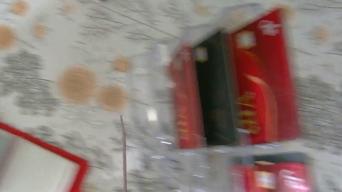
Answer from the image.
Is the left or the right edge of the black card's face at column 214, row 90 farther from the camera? left
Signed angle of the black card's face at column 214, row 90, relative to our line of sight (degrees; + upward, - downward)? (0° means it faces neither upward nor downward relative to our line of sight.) 7
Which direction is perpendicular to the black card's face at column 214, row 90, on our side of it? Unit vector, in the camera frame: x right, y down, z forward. x=-0.73, y=-0.08, z=-0.68
